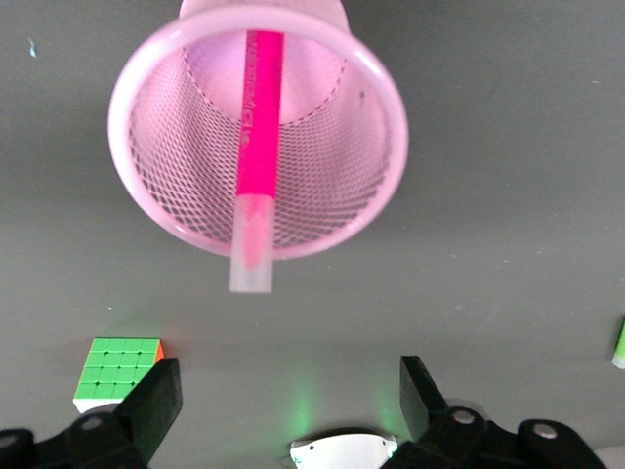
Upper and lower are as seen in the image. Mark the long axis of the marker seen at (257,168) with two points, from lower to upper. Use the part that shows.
(248,293) and (267,31)

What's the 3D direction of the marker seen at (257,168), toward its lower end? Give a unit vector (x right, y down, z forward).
(-0.05, 0.99, -0.12)

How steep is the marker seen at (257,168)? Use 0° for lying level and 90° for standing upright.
52°

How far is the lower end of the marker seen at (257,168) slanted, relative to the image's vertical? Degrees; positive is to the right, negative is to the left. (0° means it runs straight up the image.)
-4

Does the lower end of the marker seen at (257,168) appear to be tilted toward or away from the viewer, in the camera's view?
toward

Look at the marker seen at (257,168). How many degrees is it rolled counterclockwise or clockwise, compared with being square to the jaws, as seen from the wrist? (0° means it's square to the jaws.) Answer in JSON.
{"direction": "CW", "degrees": 4}

